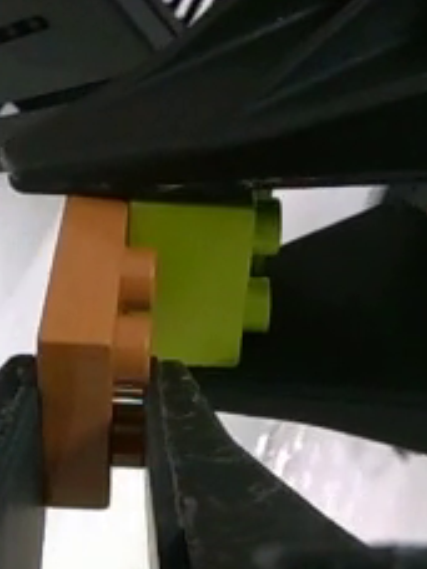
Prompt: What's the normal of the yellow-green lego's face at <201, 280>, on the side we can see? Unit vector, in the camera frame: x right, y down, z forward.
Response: [0.11, 0.46, -0.88]

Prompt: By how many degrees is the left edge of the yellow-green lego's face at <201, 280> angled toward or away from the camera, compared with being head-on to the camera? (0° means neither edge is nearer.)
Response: 6 deg toward

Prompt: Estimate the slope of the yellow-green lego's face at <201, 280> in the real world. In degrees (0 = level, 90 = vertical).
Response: 49 deg

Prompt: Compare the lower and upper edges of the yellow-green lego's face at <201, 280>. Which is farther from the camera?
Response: Lower

